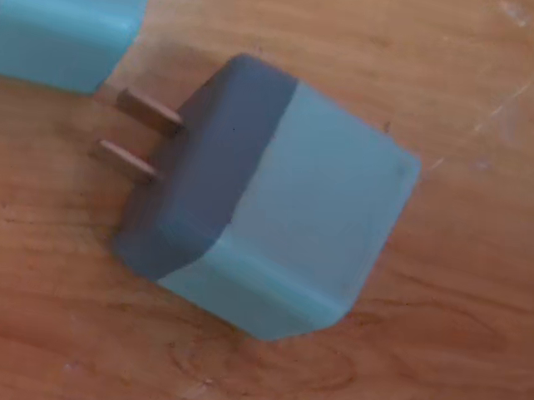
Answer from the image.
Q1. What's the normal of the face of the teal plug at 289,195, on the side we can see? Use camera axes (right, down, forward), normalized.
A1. x=0.57, y=-0.31, z=-0.76

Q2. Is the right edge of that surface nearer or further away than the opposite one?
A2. Further away.

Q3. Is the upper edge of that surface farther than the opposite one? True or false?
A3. True.

